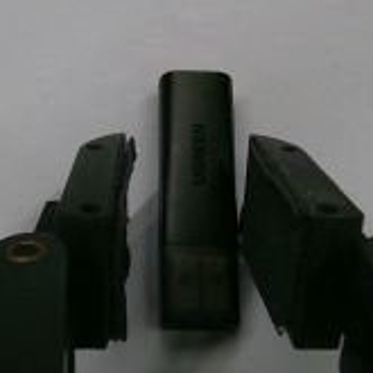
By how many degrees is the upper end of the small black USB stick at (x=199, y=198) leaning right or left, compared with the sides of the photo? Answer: 0°
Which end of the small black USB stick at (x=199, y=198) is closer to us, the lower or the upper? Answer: lower
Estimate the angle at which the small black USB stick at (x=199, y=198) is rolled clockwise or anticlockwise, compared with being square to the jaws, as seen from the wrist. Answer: 3° clockwise
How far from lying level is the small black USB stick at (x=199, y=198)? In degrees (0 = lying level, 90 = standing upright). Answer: 3°
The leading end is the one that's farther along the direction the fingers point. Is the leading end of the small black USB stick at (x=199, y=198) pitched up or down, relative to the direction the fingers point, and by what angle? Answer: 47° up
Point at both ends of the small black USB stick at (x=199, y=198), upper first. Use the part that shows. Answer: (x=199, y=70) and (x=199, y=329)
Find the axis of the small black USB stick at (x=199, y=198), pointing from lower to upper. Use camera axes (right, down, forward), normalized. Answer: x=0.01, y=-0.91, z=0.42
